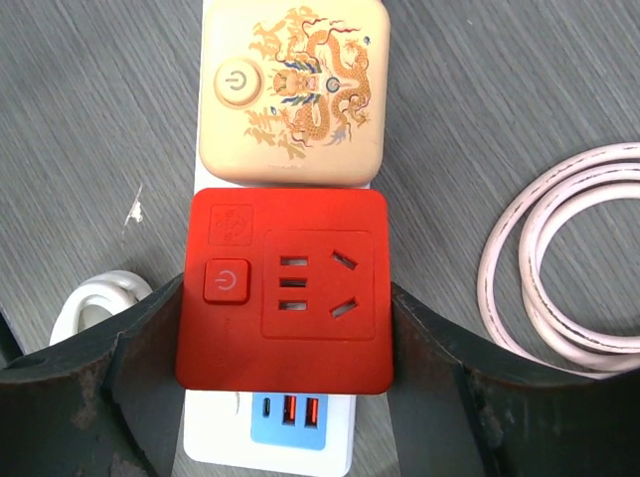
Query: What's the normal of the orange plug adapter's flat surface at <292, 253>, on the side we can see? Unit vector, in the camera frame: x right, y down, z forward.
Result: [0.02, -0.21, -0.98]
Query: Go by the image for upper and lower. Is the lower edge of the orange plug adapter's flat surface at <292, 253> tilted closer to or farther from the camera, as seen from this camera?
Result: closer
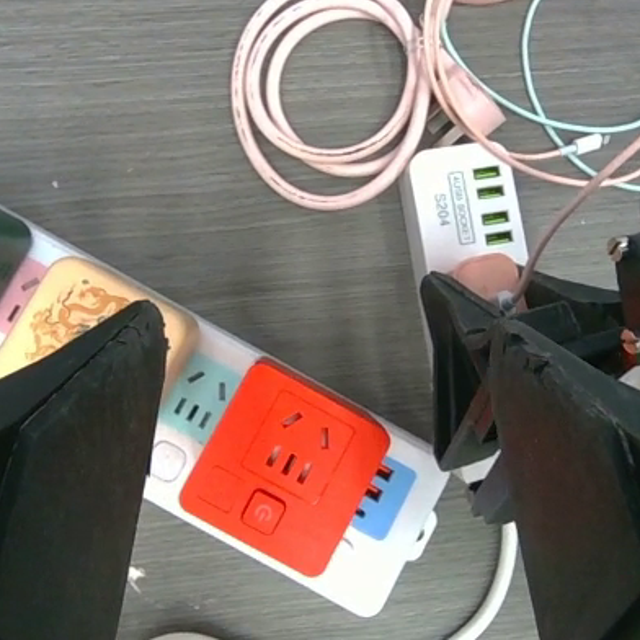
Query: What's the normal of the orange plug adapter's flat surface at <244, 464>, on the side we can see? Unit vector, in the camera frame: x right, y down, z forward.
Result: [0.07, -0.02, -1.00]
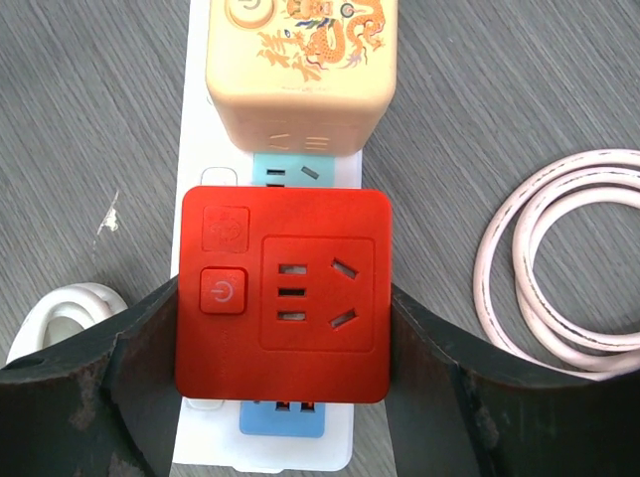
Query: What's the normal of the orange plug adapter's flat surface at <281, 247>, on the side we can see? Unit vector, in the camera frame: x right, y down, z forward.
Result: [0.05, -0.07, -1.00]
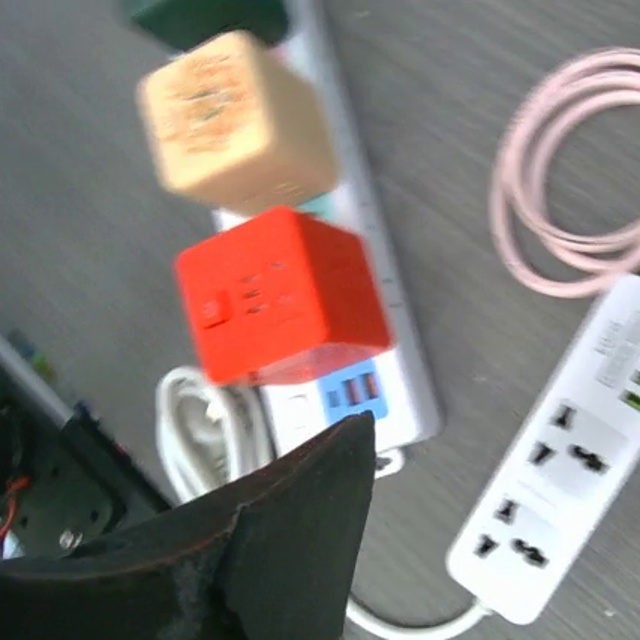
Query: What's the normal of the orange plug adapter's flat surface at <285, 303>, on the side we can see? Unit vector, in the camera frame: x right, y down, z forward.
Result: [-0.54, -0.07, -0.84]
